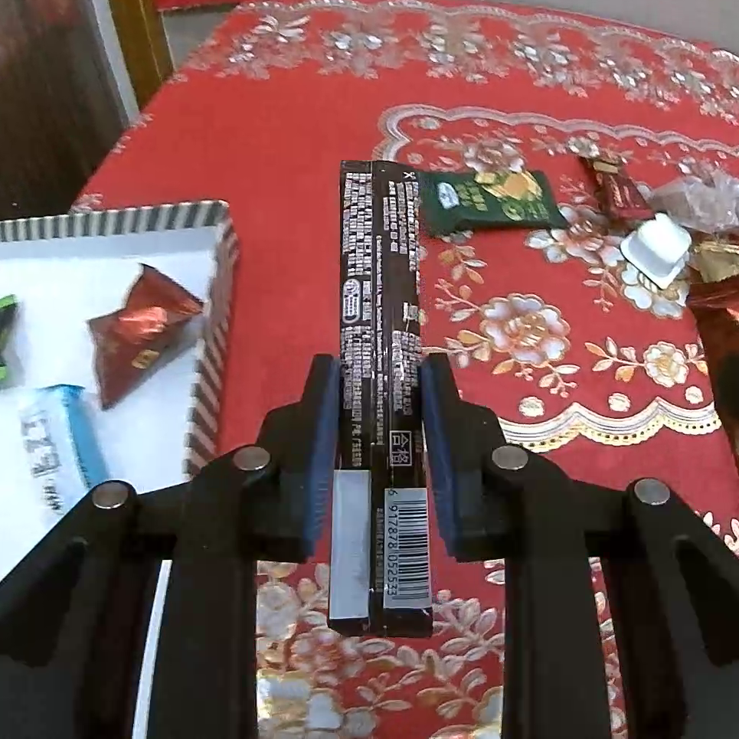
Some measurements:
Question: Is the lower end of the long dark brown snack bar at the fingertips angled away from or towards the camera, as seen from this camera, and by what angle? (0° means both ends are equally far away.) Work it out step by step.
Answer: Ends: lower x=385, y=637; upper x=375, y=161
Axis, upper to lower (right, down, forward): (0.01, 0.96, -0.28)
Result: Towards by 16 degrees.

